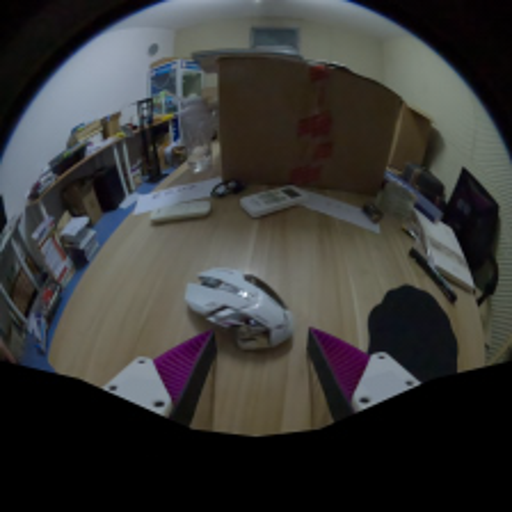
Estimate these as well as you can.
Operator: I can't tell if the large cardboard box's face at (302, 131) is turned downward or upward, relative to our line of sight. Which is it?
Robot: Downward
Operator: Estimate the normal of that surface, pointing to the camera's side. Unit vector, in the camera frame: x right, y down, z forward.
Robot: (-0.02, 0.72, -0.69)
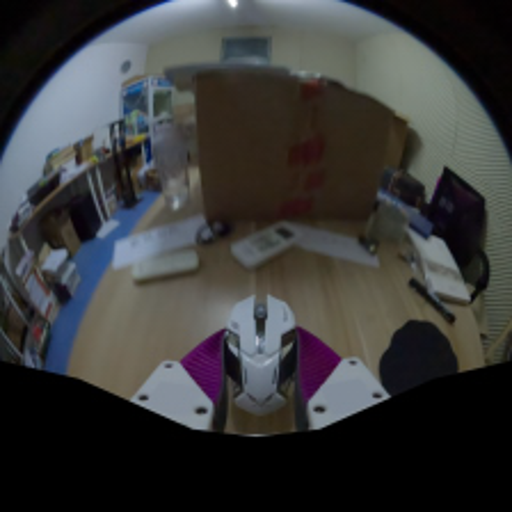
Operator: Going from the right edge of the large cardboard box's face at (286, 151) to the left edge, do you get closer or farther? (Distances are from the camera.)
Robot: Closer
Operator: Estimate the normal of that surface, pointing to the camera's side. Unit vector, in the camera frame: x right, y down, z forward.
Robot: (0.12, 0.67, -0.73)
